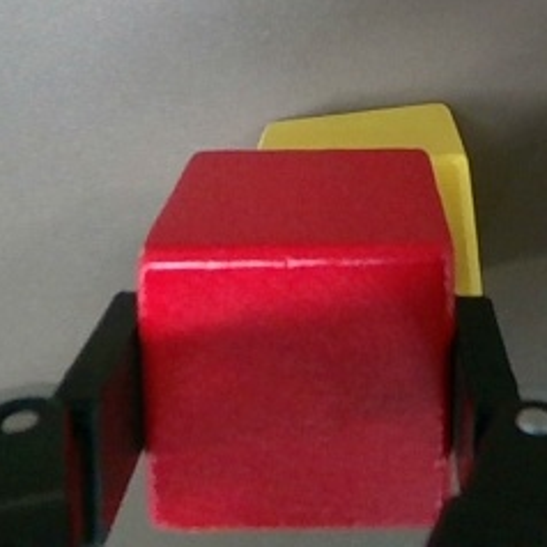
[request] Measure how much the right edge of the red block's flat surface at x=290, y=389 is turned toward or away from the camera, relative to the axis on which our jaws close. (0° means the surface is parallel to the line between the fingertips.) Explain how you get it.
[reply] Normal (right, down, forward): [-0.10, 0.48, -0.87]
Line between the fingertips: [1.00, 0.00, -0.10]
Result: 1° toward
